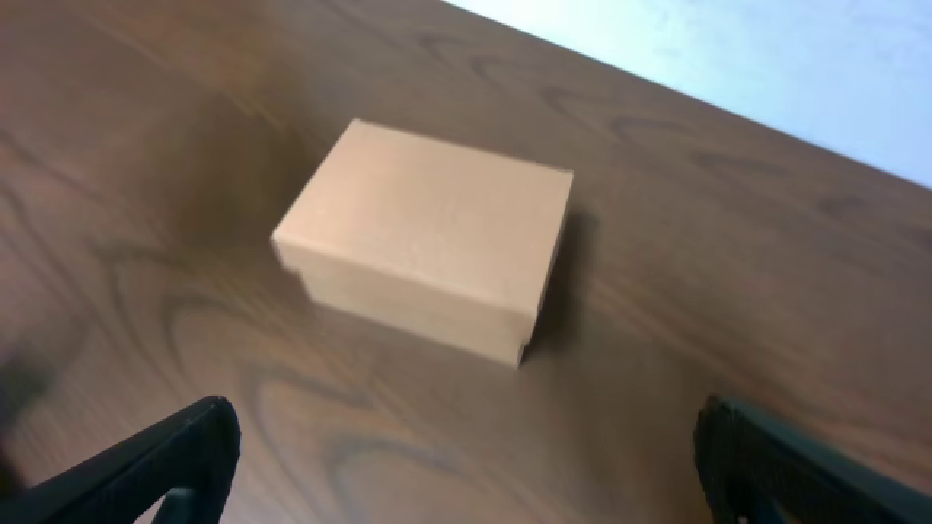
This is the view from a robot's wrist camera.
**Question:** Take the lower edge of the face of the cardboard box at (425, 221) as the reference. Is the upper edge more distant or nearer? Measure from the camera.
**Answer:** more distant

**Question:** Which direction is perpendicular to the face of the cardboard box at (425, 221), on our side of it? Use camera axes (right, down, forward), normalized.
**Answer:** x=0.01, y=-0.54, z=-0.84

